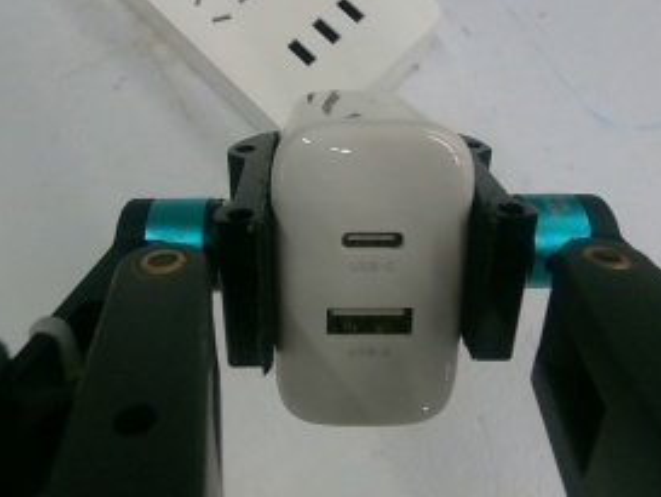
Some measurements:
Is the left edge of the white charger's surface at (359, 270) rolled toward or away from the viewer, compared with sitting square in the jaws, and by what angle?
Away by 3°.

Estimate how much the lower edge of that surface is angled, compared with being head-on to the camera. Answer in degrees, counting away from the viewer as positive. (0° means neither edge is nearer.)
21

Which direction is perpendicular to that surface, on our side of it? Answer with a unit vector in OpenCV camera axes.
x=-0.01, y=0.33, z=-0.95

